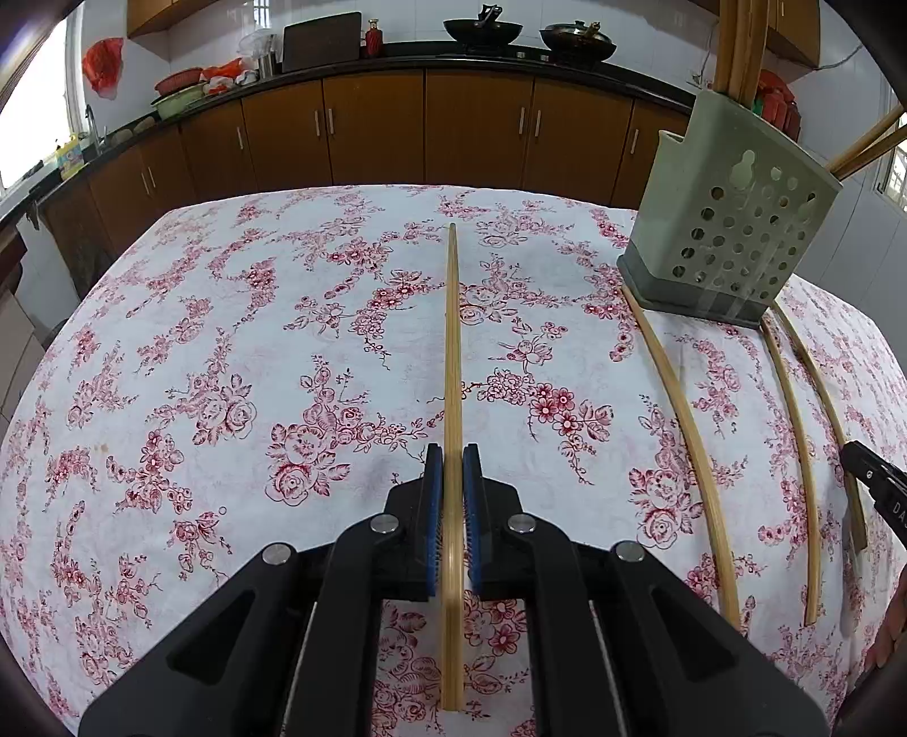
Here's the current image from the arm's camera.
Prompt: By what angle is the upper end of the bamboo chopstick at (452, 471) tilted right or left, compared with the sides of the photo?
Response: 0 degrees

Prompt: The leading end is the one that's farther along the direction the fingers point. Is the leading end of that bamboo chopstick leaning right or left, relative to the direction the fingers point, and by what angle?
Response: 0 degrees

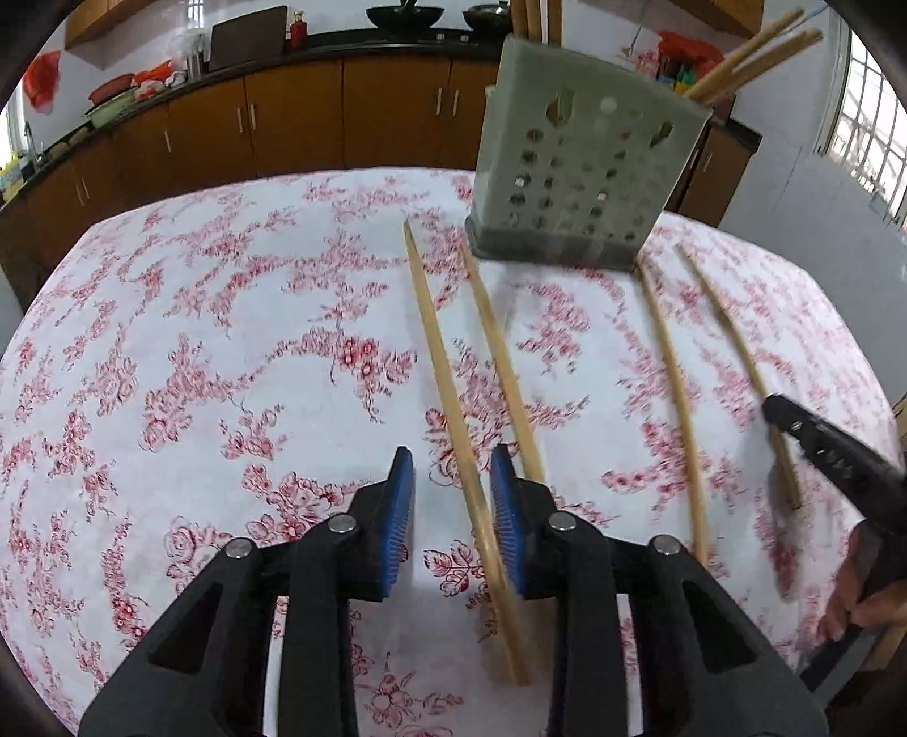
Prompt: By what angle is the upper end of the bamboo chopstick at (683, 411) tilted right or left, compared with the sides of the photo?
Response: 12 degrees left

